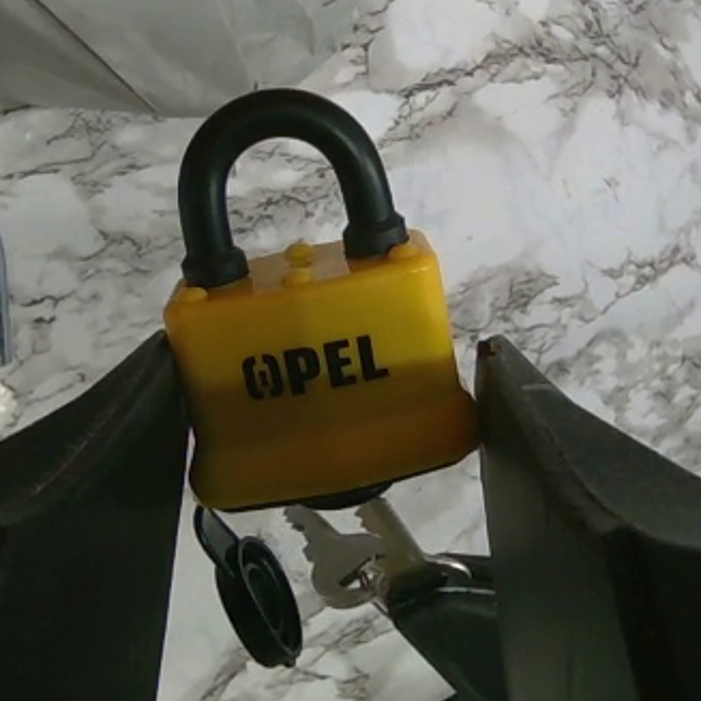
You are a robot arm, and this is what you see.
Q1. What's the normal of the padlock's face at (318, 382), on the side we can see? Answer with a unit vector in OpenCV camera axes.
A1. x=0.05, y=0.30, z=-0.95

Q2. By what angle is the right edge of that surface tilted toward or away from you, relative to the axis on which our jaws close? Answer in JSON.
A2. {"direction": "away", "degrees": 4}

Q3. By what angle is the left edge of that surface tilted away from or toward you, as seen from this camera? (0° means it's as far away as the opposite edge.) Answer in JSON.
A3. {"direction": "toward", "degrees": 1}

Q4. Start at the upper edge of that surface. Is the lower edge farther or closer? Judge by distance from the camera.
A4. Farther.

